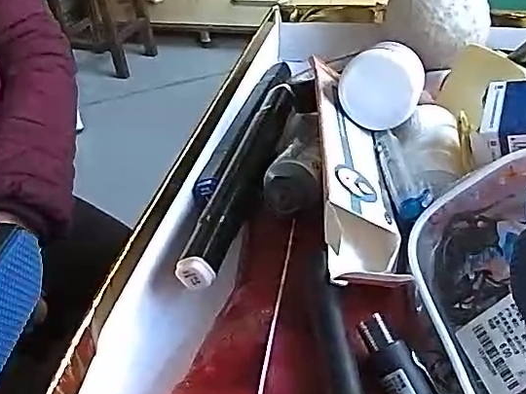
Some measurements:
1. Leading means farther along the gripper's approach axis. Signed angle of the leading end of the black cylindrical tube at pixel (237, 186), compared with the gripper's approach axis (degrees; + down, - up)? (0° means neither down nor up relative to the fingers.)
-12
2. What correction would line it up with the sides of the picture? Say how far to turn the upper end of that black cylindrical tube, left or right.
turn it left by 26°
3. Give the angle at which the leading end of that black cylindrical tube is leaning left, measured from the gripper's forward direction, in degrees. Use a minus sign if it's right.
-15
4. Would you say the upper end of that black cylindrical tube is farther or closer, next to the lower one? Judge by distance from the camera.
farther
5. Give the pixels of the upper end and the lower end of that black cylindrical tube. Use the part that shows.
(286, 84) and (187, 287)
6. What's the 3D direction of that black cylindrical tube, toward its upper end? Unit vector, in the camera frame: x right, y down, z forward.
(0.25, -0.61, 0.75)
